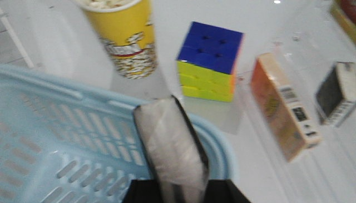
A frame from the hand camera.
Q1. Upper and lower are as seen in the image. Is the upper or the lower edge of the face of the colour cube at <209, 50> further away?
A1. upper

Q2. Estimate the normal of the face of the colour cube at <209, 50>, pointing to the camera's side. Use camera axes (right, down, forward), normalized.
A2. x=-0.02, y=-0.52, z=-0.86

